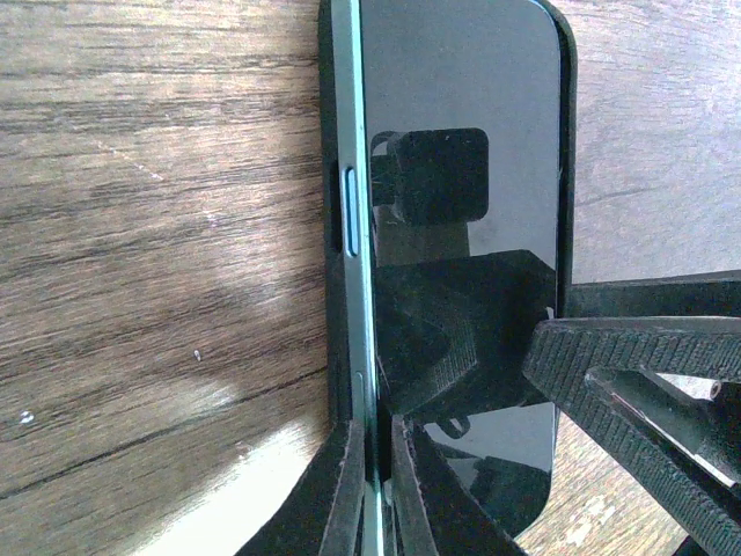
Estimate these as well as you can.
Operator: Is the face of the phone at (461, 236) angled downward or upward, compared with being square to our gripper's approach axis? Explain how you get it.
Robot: Normal (right, down, forward): (0.50, 0.14, -0.85)
Fingers: (0.01, -0.41, 0.91)
Result: Up
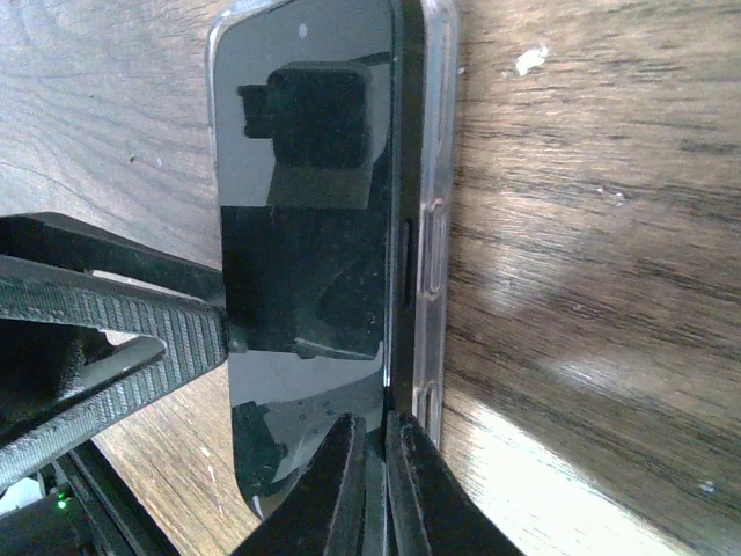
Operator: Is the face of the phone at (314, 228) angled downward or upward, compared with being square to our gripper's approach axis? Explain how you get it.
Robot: Normal (right, down, forward): (-0.68, 0.14, -0.72)
Fingers: (0.01, -0.42, 0.91)
Result: Up
